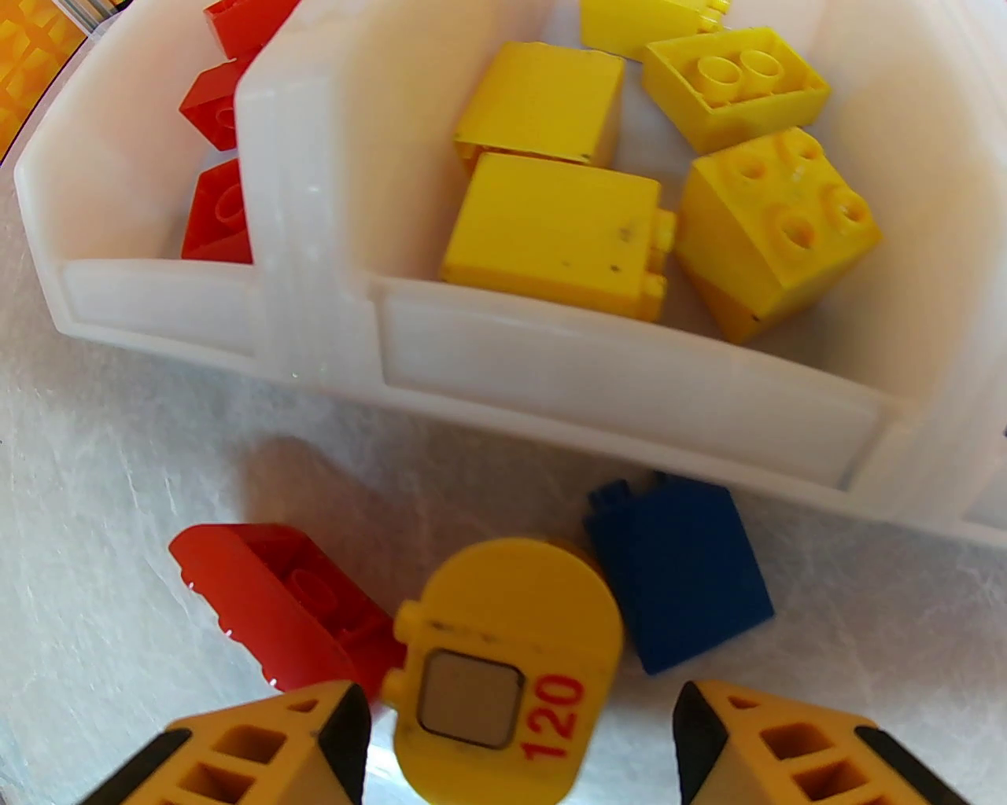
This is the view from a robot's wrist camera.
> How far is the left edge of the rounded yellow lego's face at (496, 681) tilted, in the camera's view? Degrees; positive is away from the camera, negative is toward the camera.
10
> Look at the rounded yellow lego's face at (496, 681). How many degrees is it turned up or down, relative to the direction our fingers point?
Up by 37 degrees.
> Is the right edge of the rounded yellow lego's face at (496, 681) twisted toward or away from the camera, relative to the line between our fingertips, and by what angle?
Toward the camera by 8 degrees.
